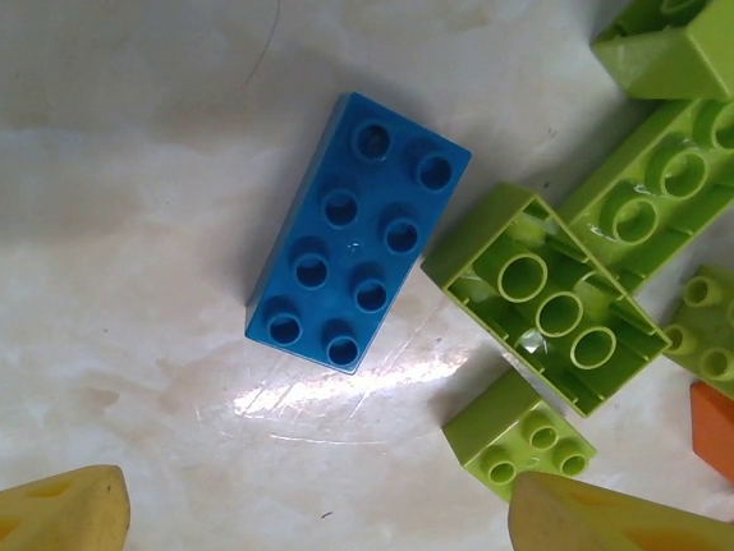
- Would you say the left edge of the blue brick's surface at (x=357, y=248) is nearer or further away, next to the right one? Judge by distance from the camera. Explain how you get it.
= Normal (right, down, forward): (0.19, 0.30, -0.93)
Result: nearer
